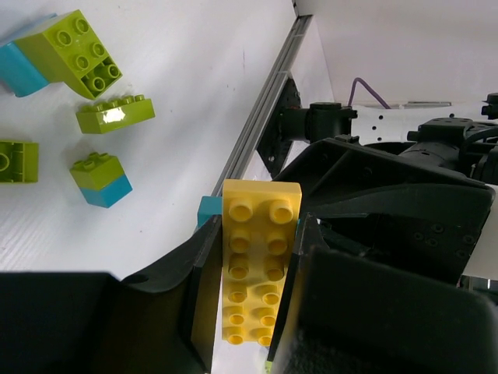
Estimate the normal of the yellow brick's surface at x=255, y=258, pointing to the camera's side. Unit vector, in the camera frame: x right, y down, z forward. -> x=-0.04, y=0.41, z=-0.91
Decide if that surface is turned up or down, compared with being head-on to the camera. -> Down
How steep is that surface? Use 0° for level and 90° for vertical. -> 62°
